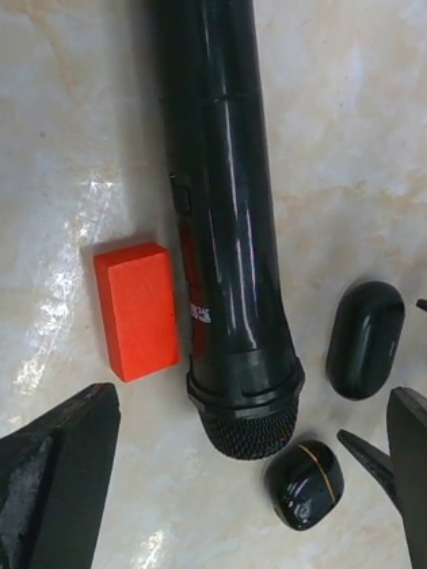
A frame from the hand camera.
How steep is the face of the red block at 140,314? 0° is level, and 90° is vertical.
2°
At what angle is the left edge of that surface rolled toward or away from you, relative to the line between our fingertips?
34° toward me
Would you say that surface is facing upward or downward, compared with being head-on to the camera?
Downward
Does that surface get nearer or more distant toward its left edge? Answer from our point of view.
Nearer
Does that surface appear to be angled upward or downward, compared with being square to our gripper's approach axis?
Upward
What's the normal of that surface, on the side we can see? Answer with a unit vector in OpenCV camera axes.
(0.52, 0.32, -0.79)
